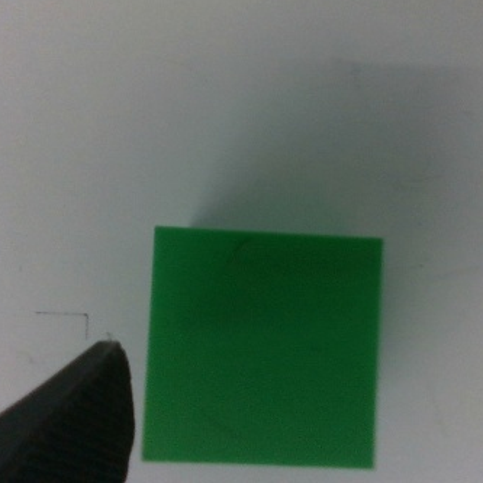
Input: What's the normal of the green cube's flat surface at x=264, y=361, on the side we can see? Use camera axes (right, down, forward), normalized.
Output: [0.01, 0.03, -1.00]
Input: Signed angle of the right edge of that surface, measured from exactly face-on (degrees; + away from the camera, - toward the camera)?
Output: 3
